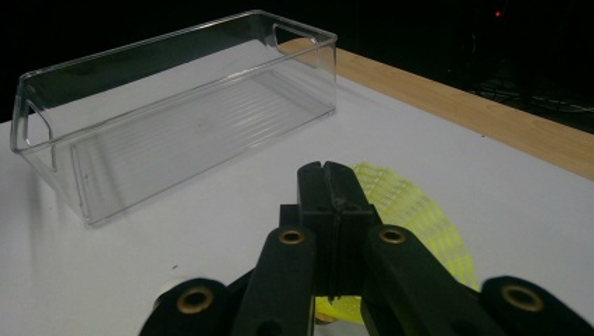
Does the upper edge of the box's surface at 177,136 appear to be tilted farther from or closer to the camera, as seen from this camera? closer
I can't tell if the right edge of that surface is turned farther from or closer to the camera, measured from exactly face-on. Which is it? farther
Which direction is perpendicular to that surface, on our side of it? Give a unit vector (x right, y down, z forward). (0.56, 0.58, -0.59)
